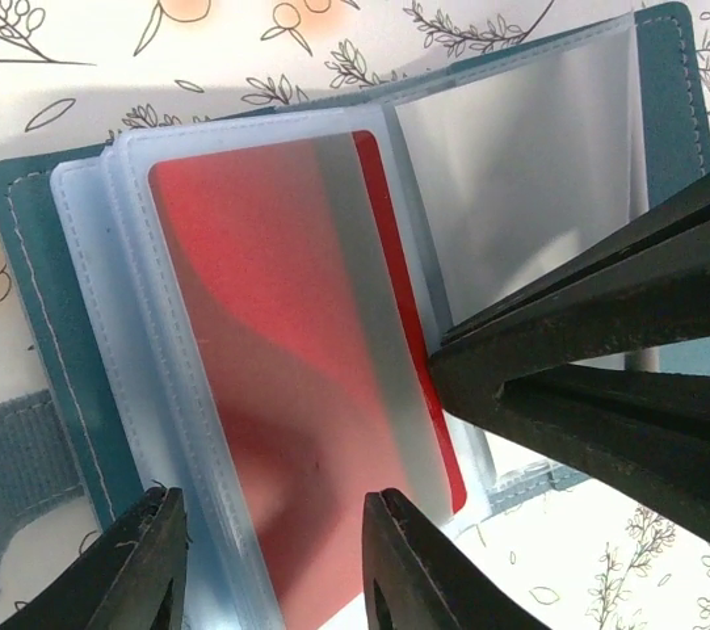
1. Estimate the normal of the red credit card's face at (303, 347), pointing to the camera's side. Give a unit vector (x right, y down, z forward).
(0.67, -0.05, -0.74)
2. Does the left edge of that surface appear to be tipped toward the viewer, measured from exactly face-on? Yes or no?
Yes
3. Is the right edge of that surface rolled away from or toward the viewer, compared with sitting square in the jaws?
Away
